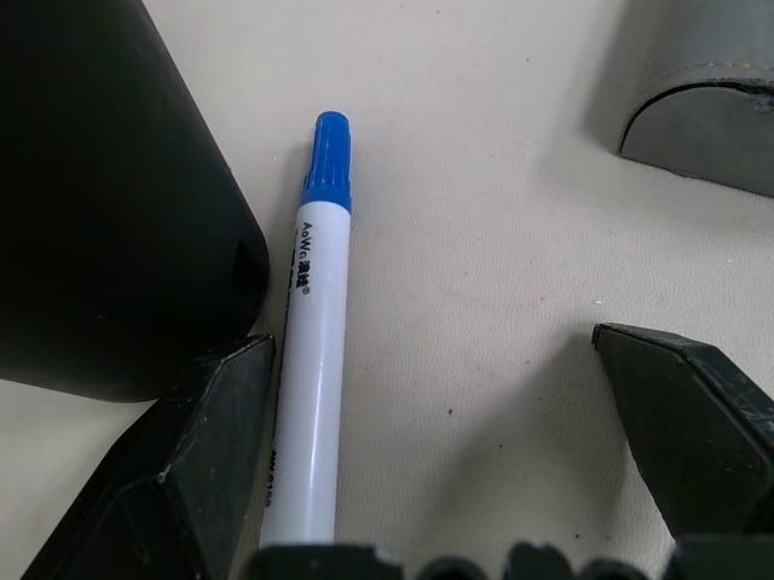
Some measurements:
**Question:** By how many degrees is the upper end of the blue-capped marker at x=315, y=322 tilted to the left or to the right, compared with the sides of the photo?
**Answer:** 5° right.

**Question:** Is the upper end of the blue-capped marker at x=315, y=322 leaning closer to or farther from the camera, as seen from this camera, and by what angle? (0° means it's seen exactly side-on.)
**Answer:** 23° farther.

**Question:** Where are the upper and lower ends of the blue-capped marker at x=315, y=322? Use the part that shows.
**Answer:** x=333, y=111 and x=298, y=545

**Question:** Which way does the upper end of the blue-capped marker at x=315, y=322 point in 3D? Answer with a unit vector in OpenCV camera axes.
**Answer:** (0.02, -0.92, 0.39)

